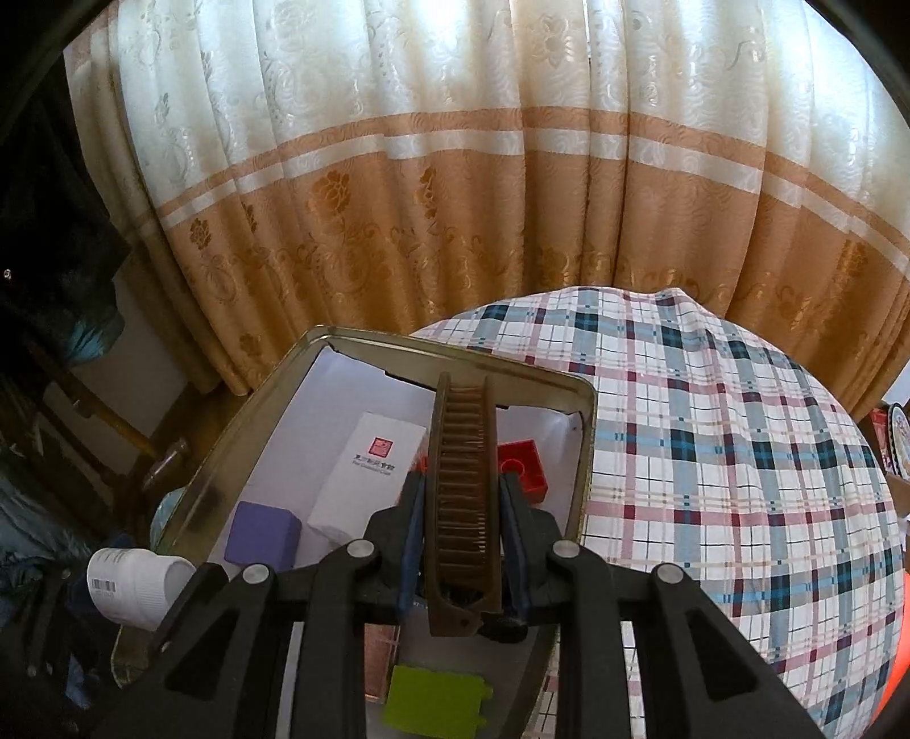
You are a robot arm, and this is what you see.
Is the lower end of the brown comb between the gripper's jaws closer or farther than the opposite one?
Closer
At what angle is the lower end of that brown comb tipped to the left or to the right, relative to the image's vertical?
0 degrees
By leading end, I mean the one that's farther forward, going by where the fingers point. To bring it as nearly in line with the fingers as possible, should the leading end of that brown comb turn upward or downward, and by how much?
Turn it 42 degrees down
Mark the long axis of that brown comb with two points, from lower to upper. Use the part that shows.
(463,636) and (464,372)
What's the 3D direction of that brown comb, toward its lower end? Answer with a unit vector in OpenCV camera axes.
(-0.02, 0.80, -0.61)
